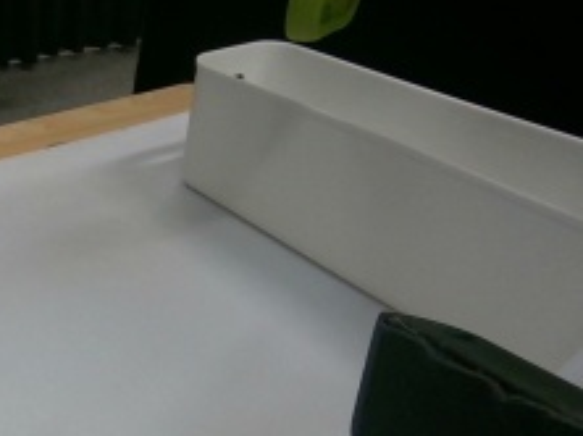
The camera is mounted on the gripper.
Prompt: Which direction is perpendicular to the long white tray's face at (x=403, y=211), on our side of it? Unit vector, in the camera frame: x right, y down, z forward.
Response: (-0.58, 0.30, -0.75)

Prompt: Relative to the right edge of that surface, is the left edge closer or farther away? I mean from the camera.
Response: farther away

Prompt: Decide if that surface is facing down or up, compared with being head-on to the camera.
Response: down

